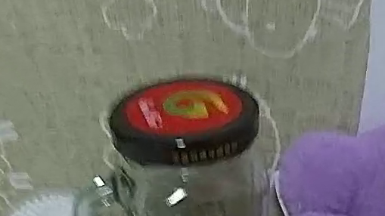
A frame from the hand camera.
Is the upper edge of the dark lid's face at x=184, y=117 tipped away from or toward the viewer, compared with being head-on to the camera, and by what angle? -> away by 59 degrees
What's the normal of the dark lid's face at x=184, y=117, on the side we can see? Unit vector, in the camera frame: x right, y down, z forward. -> x=-0.06, y=-0.87, z=-0.49
